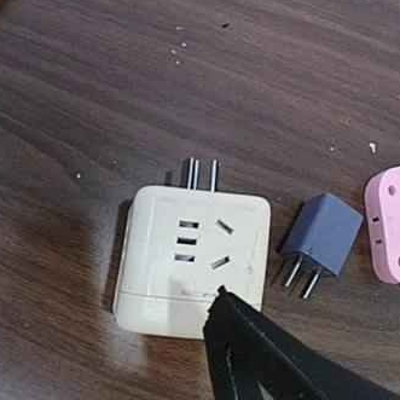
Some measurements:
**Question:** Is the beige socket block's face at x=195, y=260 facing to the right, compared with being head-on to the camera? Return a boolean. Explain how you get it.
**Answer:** Normal (right, down, forward): x=0.20, y=-0.18, z=-0.96
Result: True

